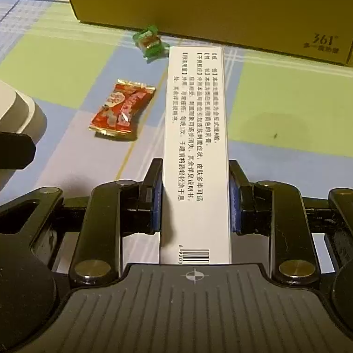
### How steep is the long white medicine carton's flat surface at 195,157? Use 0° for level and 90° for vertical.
8°

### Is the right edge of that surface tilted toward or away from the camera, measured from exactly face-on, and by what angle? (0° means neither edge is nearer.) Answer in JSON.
{"direction": "none", "degrees": 0}

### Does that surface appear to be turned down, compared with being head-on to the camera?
no

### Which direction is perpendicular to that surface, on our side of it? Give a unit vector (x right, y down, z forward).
x=-0.05, y=-0.34, z=-0.94

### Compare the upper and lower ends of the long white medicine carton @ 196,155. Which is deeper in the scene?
the upper end

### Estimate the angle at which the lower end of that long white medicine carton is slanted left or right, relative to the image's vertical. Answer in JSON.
{"direction": "right", "degrees": 1}

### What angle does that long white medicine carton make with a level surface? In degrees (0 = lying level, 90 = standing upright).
7°

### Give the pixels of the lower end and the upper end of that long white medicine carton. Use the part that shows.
198,264 and 195,45

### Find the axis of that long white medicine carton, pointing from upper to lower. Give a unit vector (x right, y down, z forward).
x=-0.01, y=0.94, z=-0.34

